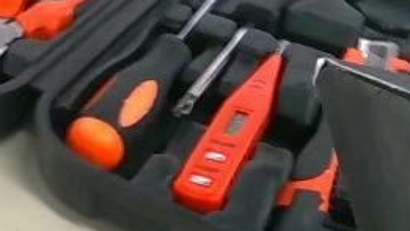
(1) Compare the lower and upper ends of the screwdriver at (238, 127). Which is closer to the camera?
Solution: Lower
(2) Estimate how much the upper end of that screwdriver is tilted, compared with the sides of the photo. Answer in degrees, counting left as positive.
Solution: -30
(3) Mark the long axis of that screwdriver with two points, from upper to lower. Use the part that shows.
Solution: (286, 42) and (191, 210)
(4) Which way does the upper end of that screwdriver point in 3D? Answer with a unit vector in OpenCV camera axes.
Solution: x=0.33, y=-0.51, z=0.79
